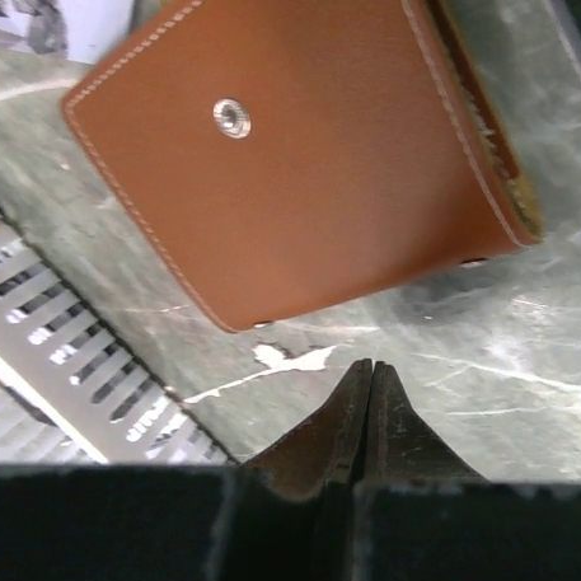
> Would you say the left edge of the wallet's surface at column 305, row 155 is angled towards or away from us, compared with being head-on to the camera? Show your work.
Normal (right, down, forward): x=-0.50, y=0.54, z=-0.68
Result: away
